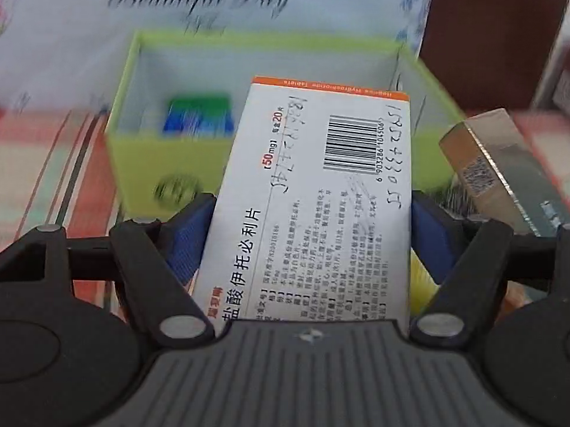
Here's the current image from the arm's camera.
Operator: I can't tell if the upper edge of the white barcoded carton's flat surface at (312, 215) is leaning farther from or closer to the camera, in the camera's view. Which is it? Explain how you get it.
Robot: Normal (right, down, forward): [-0.01, -0.40, -0.92]
Result: Farther
